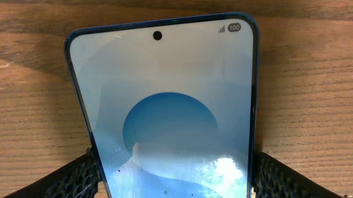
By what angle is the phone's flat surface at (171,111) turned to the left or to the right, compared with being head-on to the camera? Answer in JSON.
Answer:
{"direction": "left", "degrees": 3}
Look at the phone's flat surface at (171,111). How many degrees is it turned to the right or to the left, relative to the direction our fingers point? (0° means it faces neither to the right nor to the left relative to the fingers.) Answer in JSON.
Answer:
{"direction": "left", "degrees": 1}
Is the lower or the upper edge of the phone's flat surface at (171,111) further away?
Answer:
lower
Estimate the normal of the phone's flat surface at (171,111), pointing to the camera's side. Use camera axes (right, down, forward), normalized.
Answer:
(-0.02, 0.32, -0.95)
